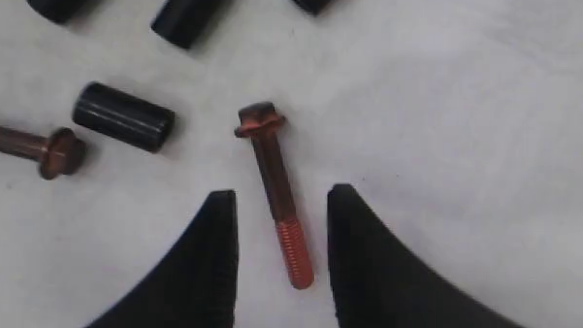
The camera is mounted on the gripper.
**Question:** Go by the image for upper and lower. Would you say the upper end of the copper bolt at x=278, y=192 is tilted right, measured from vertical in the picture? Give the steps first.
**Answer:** Ends: upper x=254, y=104; lower x=305, y=288
Result: no

